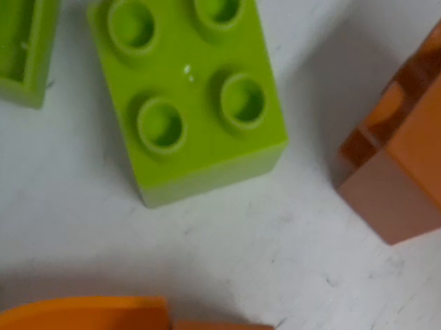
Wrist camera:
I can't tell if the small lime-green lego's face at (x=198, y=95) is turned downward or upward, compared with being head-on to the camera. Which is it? Up
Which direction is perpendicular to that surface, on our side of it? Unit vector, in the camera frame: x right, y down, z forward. [0.05, -0.25, -0.97]
